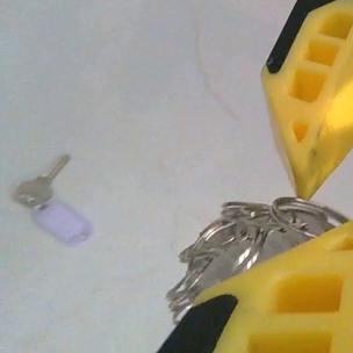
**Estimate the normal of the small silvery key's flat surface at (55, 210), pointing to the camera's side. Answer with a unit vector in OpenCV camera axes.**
[0.16, -0.51, -0.84]

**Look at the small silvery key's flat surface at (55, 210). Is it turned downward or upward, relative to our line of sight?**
upward

